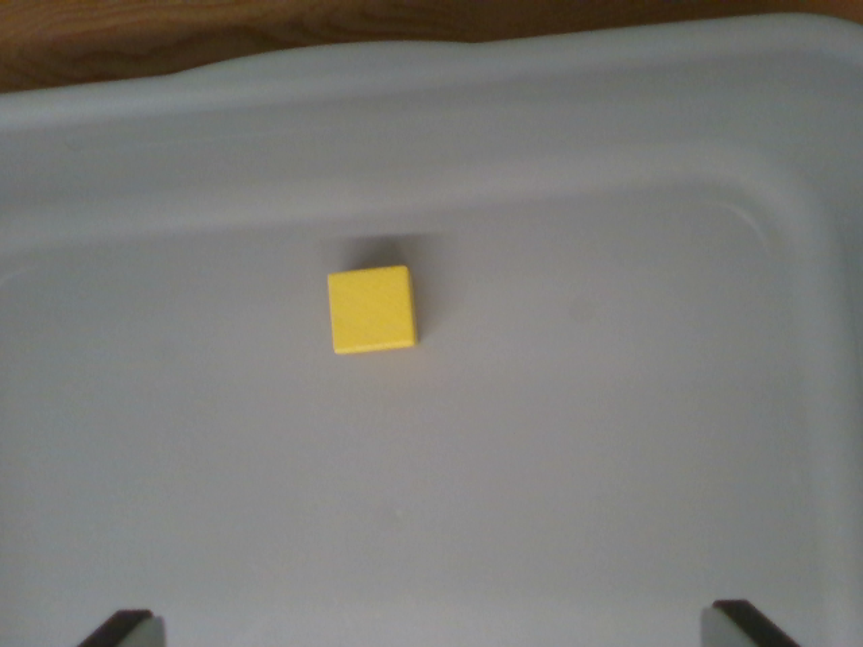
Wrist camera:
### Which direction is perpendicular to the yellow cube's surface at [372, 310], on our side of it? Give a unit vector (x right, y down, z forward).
[-0.02, -0.08, -1.00]

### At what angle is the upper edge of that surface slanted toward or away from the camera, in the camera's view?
5 degrees away

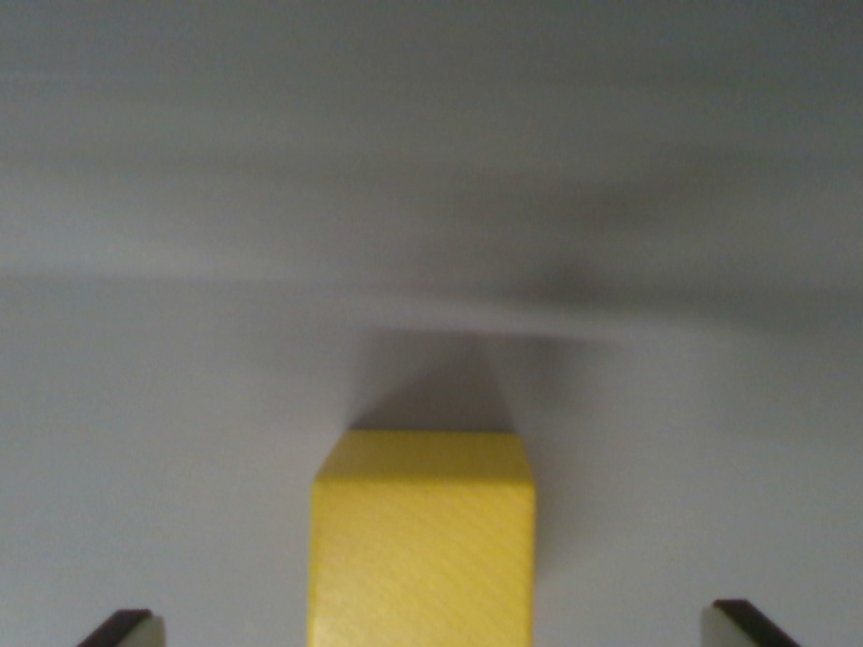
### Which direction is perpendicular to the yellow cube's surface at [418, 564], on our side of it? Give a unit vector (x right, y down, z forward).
[-0.02, 0.03, -1.00]

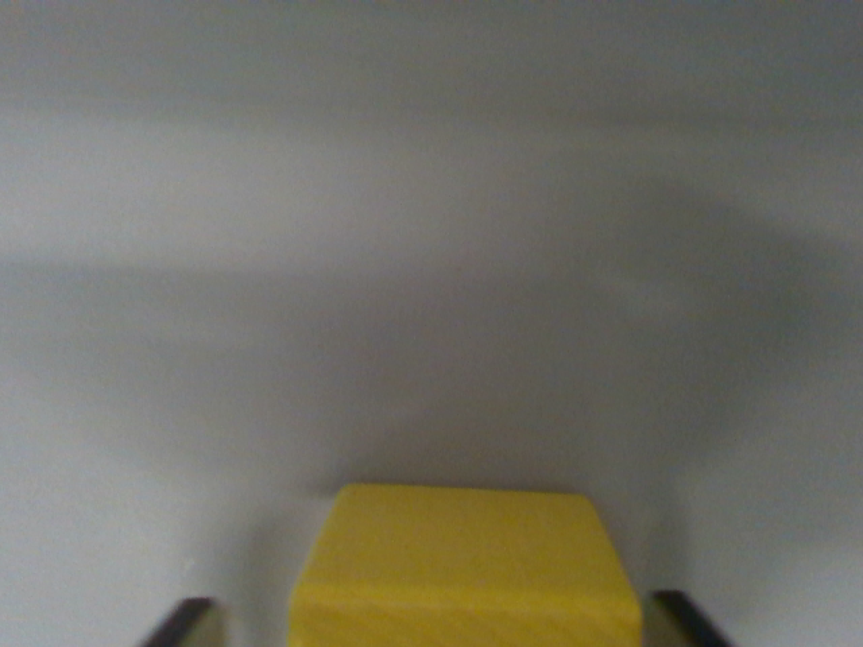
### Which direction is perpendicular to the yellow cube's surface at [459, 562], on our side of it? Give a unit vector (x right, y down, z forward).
[0.04, -0.99, -0.14]

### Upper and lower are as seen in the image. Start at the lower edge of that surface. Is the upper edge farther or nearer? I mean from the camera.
farther

